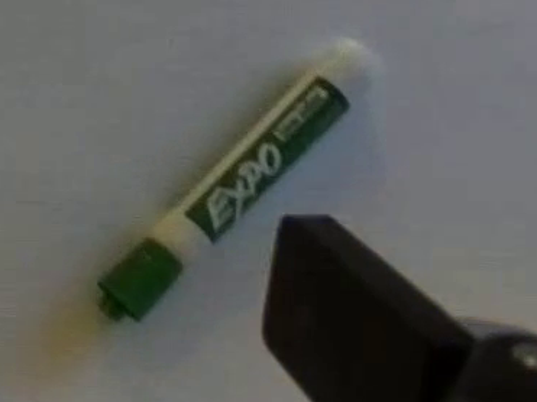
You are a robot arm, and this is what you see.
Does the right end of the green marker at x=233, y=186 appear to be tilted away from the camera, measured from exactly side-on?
yes
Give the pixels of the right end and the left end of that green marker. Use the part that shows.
x=370, y=52 and x=105, y=312
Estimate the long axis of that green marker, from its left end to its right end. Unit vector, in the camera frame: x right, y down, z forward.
(0.65, -0.71, 0.27)
